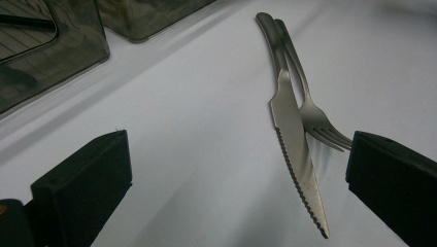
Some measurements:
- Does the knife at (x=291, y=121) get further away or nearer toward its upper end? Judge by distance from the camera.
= further away
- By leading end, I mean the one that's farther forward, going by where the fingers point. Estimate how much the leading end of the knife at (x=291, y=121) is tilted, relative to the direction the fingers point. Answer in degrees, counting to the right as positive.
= 2
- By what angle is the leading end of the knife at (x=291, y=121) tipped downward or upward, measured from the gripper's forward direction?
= upward by 36 degrees
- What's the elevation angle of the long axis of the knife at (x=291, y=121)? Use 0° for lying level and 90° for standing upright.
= 1 degree
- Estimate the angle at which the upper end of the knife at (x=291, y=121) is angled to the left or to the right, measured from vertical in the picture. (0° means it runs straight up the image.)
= to the left by 12 degrees
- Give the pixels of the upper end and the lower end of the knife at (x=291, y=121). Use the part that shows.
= (x=266, y=10) and (x=315, y=239)
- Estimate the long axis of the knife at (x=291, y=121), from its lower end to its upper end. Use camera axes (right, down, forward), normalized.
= [0.02, -0.80, 0.60]
